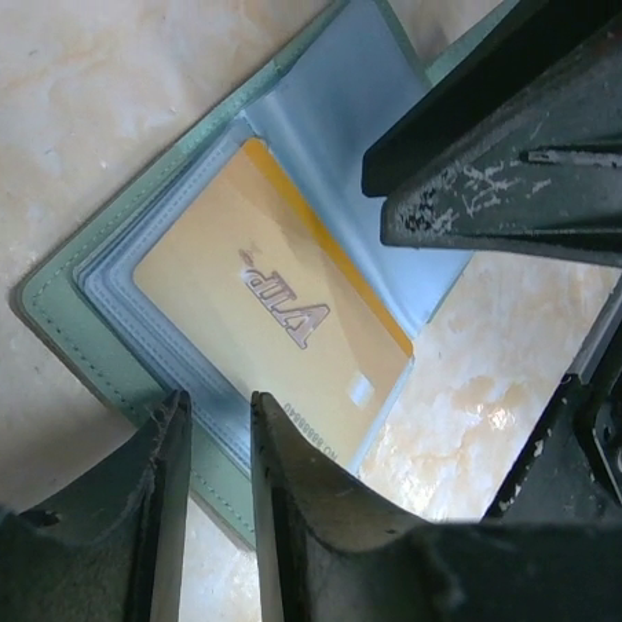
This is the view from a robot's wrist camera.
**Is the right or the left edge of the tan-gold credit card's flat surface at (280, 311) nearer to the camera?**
the left edge

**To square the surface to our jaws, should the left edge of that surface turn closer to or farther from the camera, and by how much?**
turn it farther from the camera by 31 degrees

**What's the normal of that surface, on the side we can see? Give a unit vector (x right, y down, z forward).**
(0.64, -0.07, -0.76)

